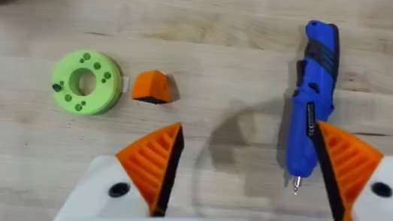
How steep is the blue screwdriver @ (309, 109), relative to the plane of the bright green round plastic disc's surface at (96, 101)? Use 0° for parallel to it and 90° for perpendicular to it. 2 deg
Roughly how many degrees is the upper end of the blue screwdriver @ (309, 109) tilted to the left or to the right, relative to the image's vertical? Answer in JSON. {"direction": "right", "degrees": 12}
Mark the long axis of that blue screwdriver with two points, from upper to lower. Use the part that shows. (327, 21) and (292, 192)
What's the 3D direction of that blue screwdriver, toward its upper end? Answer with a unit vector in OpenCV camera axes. [0.23, -0.97, 0.05]
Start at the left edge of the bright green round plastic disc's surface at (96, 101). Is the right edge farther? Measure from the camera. no
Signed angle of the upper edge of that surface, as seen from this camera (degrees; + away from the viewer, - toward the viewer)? 5
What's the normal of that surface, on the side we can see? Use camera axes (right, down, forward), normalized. [-0.19, -0.05, -0.98]
